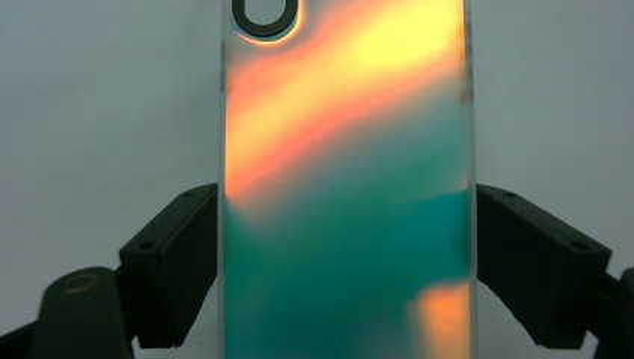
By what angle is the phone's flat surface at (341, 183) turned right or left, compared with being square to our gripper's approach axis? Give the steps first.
Normal (right, down, forward): (-0.03, -0.05, -1.00)
Fingers: (0.00, -0.32, 0.95)
Result: Left by 2 deg
